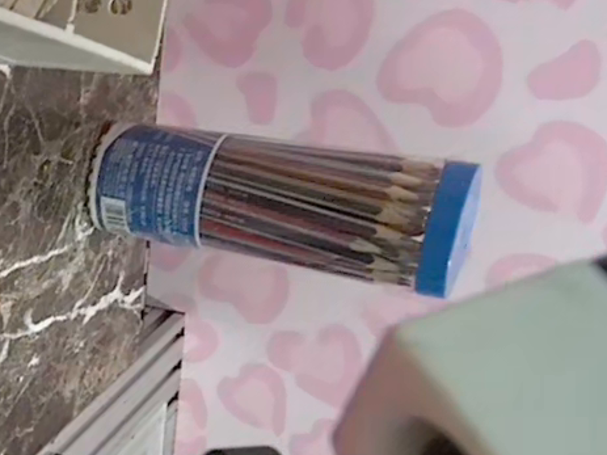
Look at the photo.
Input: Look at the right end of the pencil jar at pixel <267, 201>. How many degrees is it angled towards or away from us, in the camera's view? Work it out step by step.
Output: Ends: right <471, 234>; left <90, 171>
Axis, left to right (right, down, forward): [0.96, 0.20, -0.21]
Result: 15° towards.
